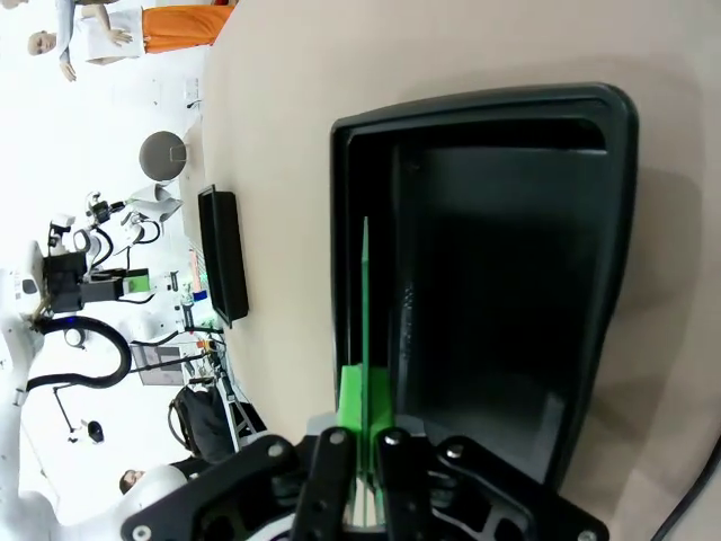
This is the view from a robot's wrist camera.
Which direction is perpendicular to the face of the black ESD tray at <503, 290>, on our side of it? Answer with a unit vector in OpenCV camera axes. x=-0.86, y=0.15, z=-0.49
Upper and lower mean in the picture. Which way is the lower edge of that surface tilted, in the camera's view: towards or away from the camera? away
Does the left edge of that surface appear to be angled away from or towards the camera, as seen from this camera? away
